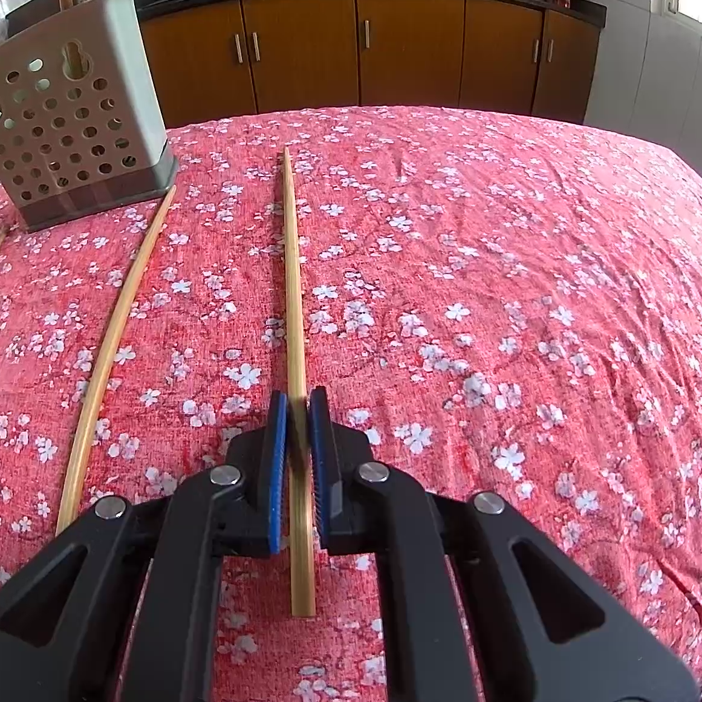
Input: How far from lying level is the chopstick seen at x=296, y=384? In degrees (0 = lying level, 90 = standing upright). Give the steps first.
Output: Ends: upper x=288, y=147; lower x=305, y=616
Axis, lower to upper (right, down, forward): (-0.12, -0.83, 0.54)
Up: (0.03, -0.55, -0.84)
Result: 0 degrees
